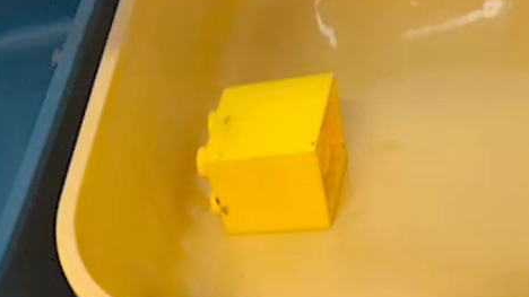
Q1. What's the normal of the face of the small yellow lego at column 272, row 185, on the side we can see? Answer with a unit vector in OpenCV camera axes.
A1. x=-0.17, y=0.62, z=-0.77

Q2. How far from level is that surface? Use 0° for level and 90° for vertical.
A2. 87 deg

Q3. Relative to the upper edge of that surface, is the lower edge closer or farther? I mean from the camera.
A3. farther

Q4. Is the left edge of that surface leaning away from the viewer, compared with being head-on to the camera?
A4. yes

